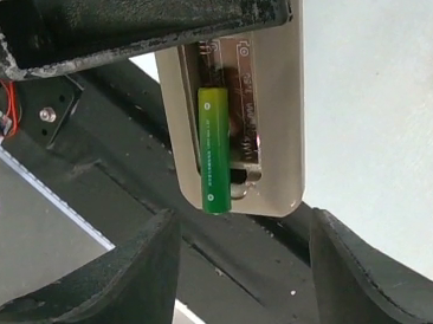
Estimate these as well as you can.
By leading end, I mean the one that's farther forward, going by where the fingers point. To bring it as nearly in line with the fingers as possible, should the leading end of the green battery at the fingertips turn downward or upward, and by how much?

turn it 58 degrees down

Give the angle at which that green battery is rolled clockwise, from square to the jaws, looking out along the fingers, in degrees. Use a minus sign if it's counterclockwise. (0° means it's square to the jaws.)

-2

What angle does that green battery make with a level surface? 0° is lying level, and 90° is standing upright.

3 degrees

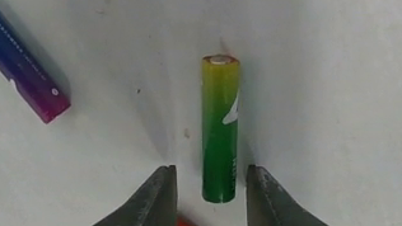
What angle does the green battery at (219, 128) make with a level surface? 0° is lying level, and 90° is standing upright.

0 degrees

